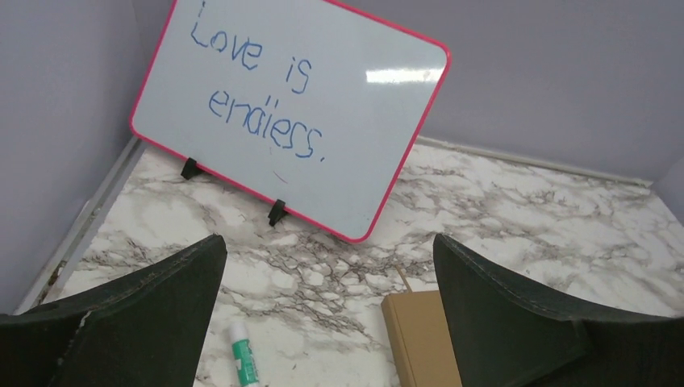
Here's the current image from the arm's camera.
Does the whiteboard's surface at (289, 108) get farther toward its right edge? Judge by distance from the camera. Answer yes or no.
no
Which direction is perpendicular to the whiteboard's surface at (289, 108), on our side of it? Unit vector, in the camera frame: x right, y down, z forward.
(-0.17, 0.04, -0.98)
